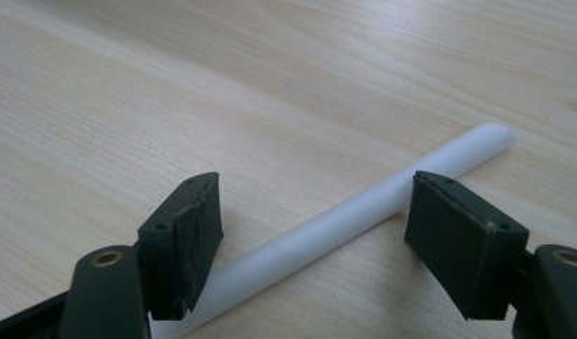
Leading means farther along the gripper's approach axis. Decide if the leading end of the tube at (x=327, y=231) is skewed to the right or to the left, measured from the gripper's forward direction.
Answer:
Right.
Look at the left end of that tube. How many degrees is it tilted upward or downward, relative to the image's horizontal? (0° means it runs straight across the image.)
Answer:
Down by 30°.
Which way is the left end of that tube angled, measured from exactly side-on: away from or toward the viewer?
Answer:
Toward.
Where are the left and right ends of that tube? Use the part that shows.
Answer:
(x=151, y=333) and (x=507, y=126)
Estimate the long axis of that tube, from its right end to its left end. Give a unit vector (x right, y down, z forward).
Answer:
x=-0.87, y=0.45, z=-0.22
